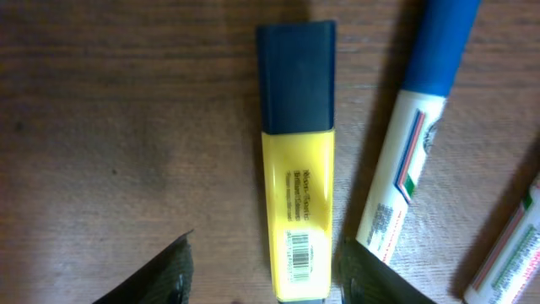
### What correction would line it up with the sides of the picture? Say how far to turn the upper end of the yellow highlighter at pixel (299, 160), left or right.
turn it 1 deg right

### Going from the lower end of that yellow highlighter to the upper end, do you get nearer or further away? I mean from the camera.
nearer

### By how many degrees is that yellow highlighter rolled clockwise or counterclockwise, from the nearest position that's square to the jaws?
3 deg counterclockwise

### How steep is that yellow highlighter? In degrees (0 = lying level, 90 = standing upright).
2 deg

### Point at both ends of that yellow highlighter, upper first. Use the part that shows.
(296, 23) and (300, 302)

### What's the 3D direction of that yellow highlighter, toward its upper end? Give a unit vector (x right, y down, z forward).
(-0.05, -0.93, -0.36)

